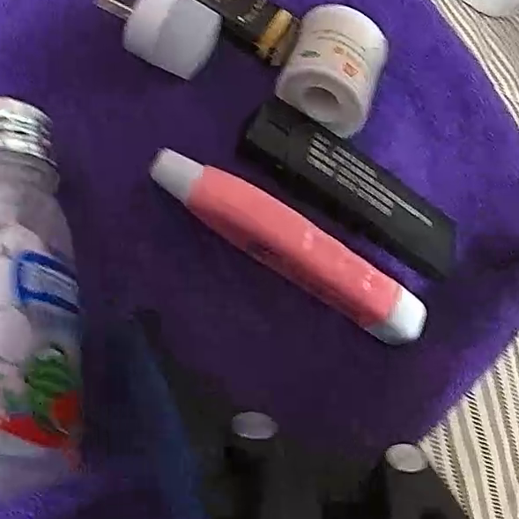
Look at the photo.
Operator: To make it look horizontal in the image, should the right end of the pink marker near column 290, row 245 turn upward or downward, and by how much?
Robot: Turn it 34 degrees up
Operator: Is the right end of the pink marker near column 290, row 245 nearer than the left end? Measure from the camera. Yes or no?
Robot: No
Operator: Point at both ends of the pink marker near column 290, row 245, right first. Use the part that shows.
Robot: column 419, row 336 and column 155, row 158
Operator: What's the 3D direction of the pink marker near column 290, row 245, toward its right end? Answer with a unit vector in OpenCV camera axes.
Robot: x=0.82, y=0.52, z=0.23
